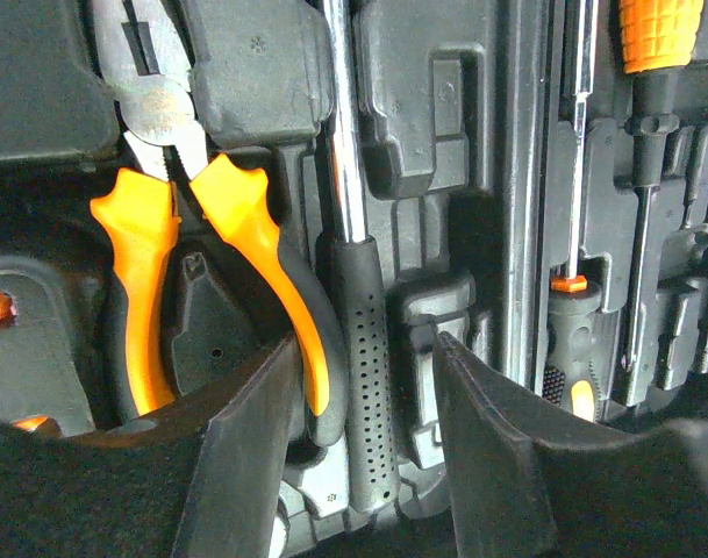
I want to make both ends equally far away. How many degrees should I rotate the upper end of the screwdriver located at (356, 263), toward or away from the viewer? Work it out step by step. Ends: upper (331, 0); lower (379, 512)
Axis, lower to upper (right, down, forward): [-0.09, -0.94, -0.33]
Result: turn it 23 degrees away from the viewer
